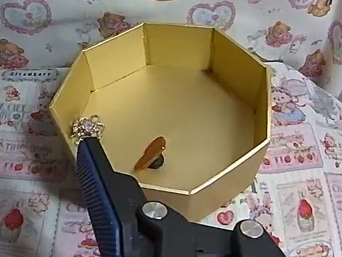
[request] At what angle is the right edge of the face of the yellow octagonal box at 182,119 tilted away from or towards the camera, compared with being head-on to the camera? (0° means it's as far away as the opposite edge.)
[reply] 3 deg away.
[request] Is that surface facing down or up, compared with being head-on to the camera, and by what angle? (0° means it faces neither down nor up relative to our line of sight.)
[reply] 38 deg up.
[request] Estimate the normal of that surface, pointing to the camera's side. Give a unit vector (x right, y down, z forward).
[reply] [0.03, -0.60, -0.80]
